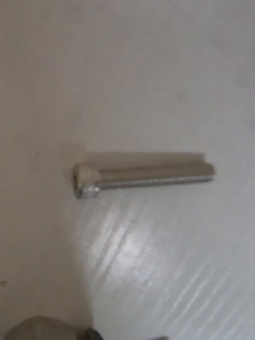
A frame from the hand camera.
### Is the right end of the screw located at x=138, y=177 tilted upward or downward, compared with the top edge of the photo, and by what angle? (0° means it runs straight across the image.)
5° up.

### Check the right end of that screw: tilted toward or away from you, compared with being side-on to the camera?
Away.

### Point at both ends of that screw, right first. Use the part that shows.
x=215, y=171 and x=73, y=183

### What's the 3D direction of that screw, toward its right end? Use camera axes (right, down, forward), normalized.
x=0.93, y=-0.07, z=0.37

